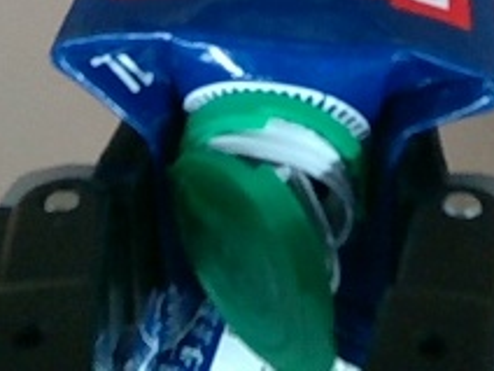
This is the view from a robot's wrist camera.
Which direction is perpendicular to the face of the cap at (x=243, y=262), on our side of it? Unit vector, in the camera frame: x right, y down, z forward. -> x=-0.60, y=0.52, z=-0.61
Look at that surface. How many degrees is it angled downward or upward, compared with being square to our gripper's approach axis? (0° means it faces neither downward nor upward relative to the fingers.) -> downward by 11°
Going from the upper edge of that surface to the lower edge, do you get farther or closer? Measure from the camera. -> farther
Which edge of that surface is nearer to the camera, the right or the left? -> the right edge
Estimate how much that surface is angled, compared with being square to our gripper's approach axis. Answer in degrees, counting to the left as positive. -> 32
